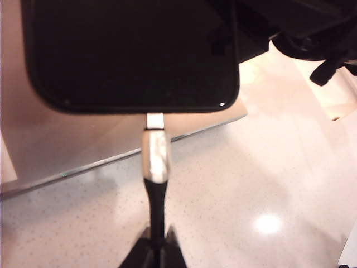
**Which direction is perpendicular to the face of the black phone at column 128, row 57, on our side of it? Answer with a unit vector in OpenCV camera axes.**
(0.47, -0.08, -0.88)

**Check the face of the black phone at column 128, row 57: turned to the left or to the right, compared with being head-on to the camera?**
Right.

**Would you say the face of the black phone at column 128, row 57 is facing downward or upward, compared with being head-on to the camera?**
Up.

